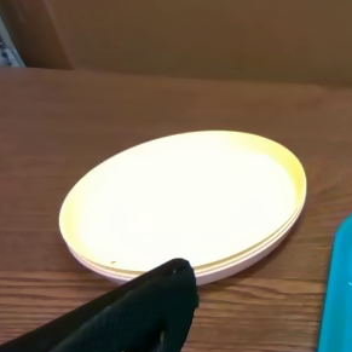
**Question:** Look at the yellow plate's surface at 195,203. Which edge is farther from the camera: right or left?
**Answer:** The left edge.

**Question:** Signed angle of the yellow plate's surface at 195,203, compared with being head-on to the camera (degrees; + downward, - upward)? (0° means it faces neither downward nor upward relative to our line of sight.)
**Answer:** -48

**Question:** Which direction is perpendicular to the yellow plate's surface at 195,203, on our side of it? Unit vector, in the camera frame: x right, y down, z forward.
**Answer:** [-0.22, -0.77, -0.59]

